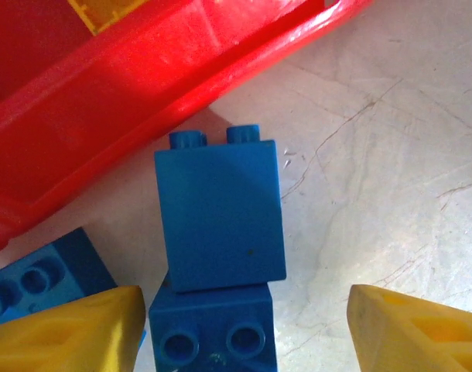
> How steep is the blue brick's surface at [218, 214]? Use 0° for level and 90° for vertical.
1 deg.
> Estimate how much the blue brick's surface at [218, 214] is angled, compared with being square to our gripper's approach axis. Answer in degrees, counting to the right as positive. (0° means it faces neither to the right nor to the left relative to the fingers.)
3
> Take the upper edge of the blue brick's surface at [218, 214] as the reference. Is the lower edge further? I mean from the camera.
Yes.
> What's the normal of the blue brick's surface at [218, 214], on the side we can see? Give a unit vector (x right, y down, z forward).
[0.03, 0.09, -1.00]
